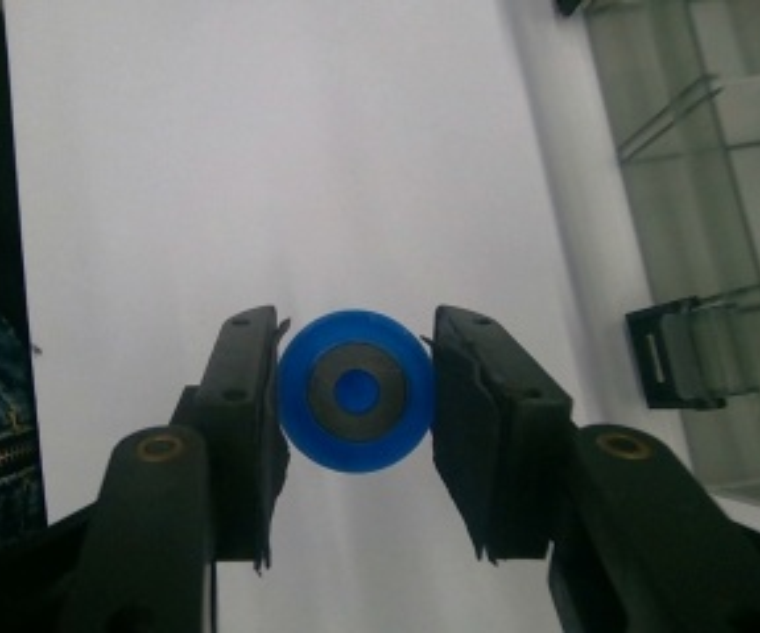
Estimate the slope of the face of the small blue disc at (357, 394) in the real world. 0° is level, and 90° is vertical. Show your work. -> Normal (right, down, forward): x=0.13, y=0.09, z=-0.99
Up: x=0.12, y=-0.14, z=-0.98
Result: 13°
